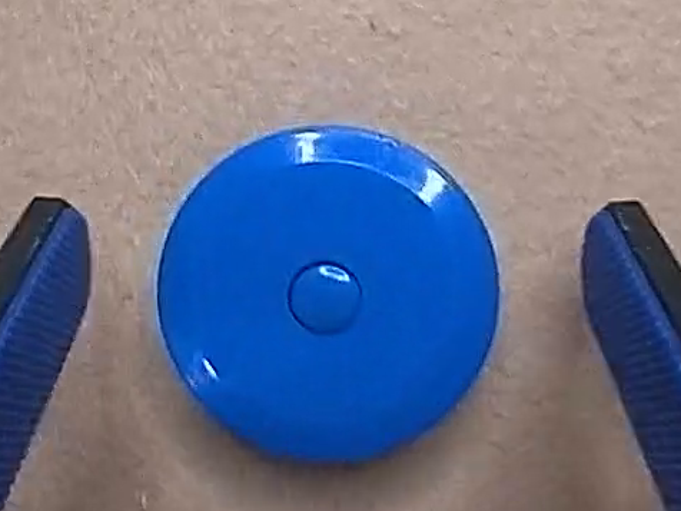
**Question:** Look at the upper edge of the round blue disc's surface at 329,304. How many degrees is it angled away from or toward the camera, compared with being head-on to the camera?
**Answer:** Toward by 8°

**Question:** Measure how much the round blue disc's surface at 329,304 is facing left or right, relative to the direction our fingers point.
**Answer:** Left by 5°

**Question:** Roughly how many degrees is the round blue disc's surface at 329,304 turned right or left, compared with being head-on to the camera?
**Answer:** Left by 4°

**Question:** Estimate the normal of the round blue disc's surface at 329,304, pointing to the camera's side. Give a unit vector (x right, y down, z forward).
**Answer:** x=-0.06, y=0.09, z=-0.99

